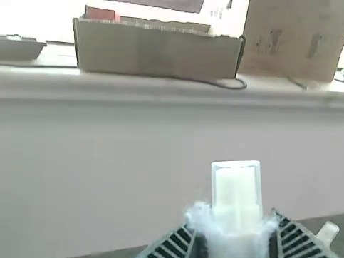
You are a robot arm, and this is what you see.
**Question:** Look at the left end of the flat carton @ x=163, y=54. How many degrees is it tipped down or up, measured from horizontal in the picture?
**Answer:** 8° up.

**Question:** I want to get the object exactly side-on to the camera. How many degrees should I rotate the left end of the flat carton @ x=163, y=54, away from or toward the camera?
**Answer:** Turn it 4° away from the camera.

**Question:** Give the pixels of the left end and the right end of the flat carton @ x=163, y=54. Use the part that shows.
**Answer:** x=73, y=42 and x=242, y=64

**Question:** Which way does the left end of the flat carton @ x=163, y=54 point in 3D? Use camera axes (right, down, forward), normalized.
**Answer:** (-0.99, -0.06, -0.10)

